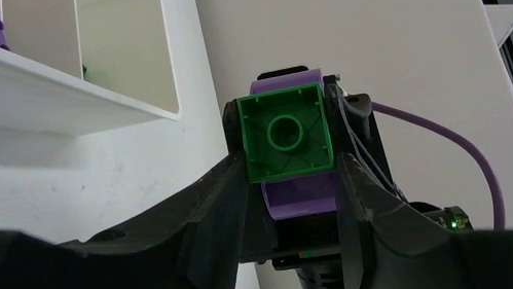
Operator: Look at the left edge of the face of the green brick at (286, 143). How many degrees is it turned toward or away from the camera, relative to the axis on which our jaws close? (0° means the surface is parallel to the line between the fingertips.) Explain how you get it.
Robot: Normal (right, down, forward): (-0.28, -0.08, -0.96)
Line between the fingertips: (0.99, 0.00, -0.14)
Result: 8° away from the camera.
